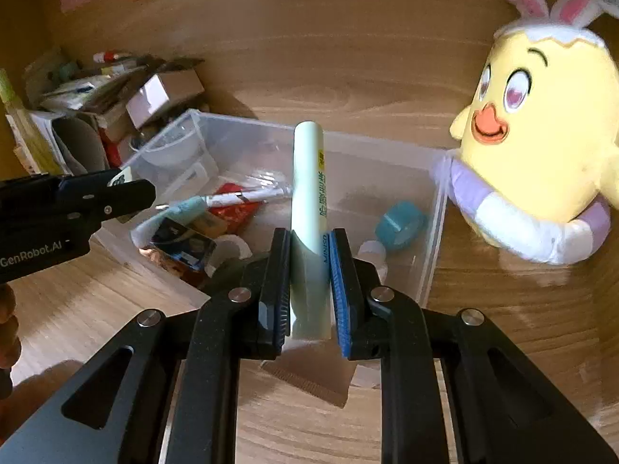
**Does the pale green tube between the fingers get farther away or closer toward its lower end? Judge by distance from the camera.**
closer

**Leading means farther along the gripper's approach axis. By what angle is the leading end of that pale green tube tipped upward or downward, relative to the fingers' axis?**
35 degrees upward

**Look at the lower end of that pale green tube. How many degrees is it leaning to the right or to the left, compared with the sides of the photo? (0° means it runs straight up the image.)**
0 degrees

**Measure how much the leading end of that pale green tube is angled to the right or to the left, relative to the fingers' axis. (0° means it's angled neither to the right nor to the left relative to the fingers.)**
0 degrees

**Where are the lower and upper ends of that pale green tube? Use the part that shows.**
[309, 339] and [309, 121]

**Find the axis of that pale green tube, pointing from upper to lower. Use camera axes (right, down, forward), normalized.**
[0.00, 0.88, -0.47]

